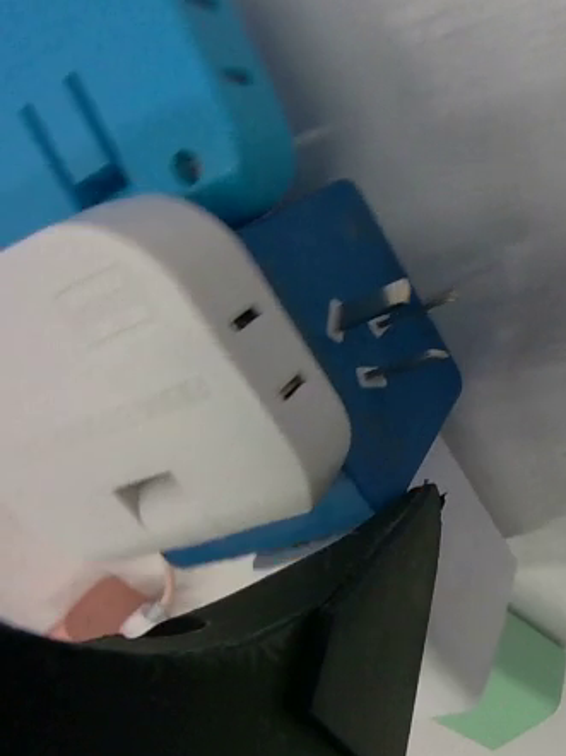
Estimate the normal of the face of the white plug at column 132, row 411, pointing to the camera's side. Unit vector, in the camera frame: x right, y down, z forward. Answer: (-0.47, 0.42, -0.77)
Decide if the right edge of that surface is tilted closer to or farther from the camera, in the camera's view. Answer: closer
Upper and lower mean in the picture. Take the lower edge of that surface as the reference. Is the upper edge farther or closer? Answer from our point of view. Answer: closer
